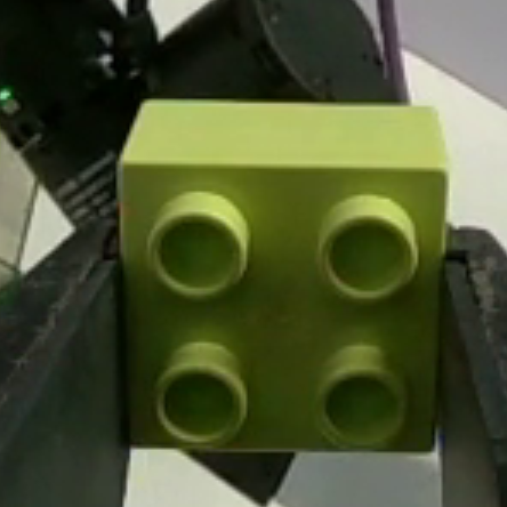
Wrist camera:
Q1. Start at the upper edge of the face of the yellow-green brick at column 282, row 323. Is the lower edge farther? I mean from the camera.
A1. yes

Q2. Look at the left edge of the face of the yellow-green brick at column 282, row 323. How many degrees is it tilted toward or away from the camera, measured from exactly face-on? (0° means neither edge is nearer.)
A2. away by 2 degrees

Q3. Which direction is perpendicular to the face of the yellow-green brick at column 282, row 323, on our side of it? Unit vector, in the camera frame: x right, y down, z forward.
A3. x=-0.05, y=0.41, z=-0.91

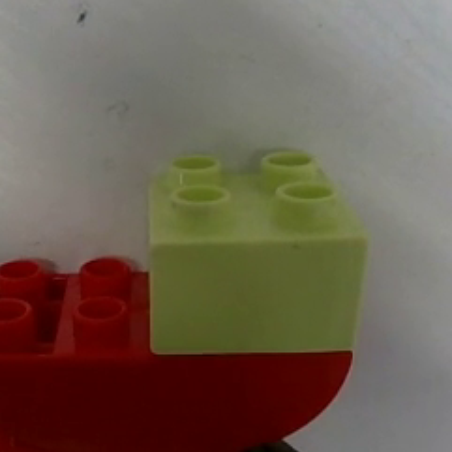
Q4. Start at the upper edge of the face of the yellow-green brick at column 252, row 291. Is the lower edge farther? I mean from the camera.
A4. yes

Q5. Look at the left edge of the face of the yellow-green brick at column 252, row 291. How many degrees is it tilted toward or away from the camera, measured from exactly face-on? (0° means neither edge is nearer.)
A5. toward by 9 degrees

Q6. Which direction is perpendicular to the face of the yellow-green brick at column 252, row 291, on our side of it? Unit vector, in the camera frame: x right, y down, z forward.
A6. x=0.11, y=0.37, z=-0.92

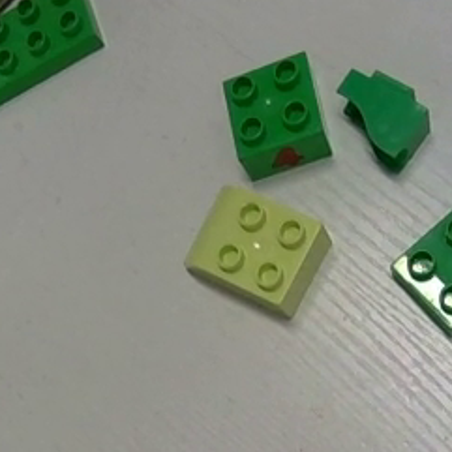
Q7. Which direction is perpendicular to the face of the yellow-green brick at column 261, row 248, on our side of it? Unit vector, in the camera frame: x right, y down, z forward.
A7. x=-0.33, y=-0.35, z=-0.88

